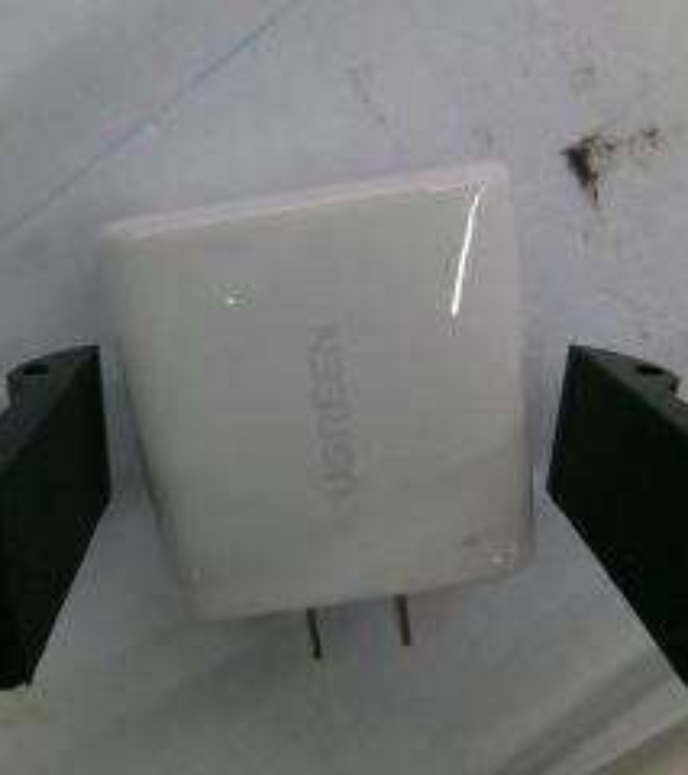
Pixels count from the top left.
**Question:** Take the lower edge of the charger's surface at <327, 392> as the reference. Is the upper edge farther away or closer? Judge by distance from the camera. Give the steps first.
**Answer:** Normal (right, down, forward): (0.11, 0.23, -0.97)
Result: Closer

